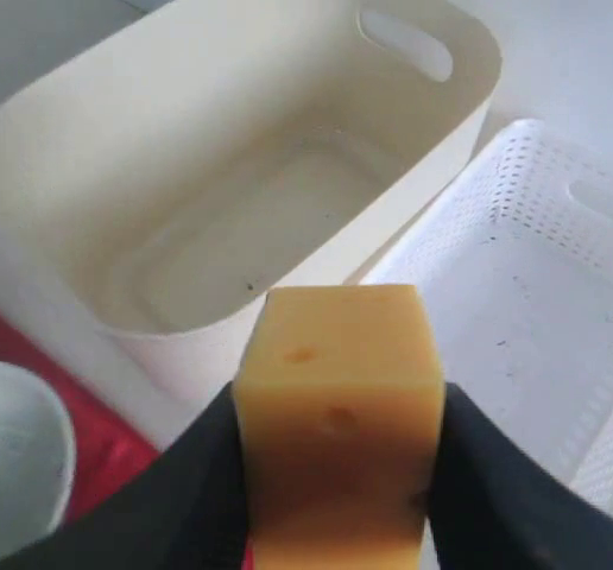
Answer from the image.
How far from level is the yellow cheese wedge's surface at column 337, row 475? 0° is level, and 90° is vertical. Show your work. Normal (right, down, forward): x=-0.01, y=0.52, z=-0.86
Up: x=-0.10, y=-0.52, z=-0.85
Result: 63 deg
